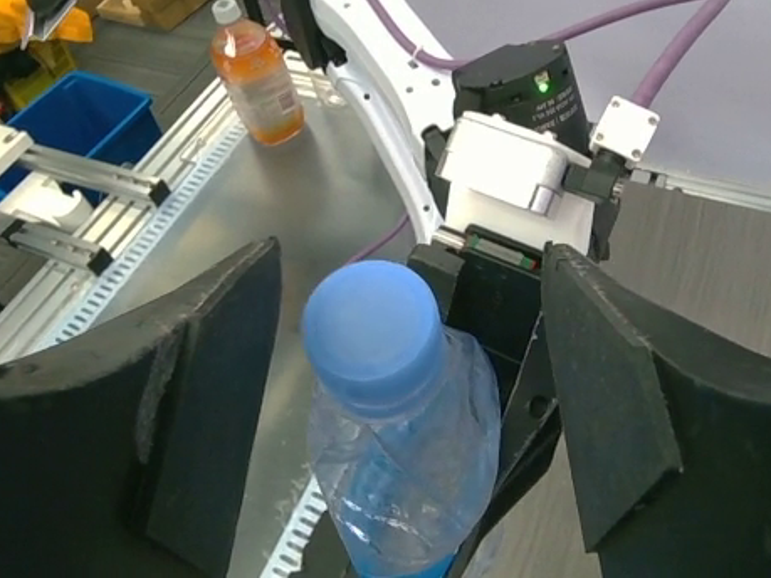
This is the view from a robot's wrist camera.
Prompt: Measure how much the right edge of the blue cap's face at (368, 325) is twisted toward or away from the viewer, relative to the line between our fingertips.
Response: toward by 1 deg

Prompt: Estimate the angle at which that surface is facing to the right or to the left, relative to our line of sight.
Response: left by 5 deg

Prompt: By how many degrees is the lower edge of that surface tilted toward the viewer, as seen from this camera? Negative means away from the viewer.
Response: 25

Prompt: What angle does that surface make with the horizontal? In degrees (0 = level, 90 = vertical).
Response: 9 deg

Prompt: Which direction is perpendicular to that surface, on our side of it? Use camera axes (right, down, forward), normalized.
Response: [-0.05, -0.47, -0.88]

